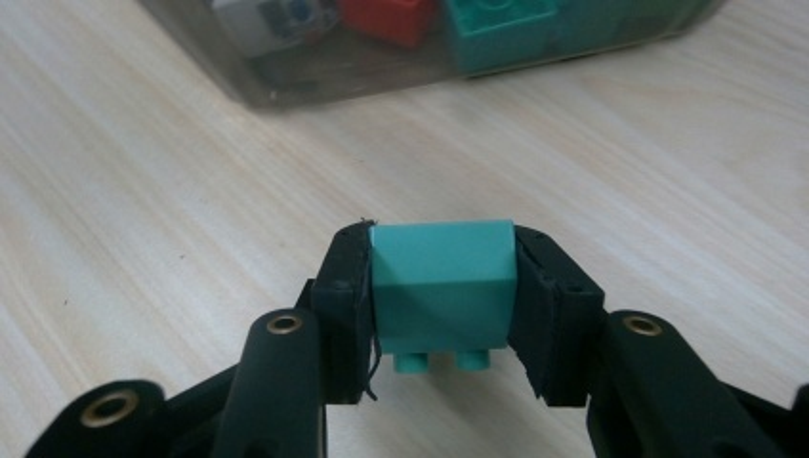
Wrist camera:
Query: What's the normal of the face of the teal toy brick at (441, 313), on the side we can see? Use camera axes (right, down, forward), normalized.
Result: (0.02, 0.40, -0.92)
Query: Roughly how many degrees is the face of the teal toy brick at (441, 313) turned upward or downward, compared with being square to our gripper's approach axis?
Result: Downward by 6°.
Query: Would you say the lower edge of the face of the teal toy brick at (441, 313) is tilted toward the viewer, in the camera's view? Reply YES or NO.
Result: NO
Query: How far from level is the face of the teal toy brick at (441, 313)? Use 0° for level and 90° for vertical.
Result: 45°.
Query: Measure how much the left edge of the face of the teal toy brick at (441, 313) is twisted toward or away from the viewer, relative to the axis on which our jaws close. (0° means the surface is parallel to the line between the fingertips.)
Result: Toward the viewer by 1°.
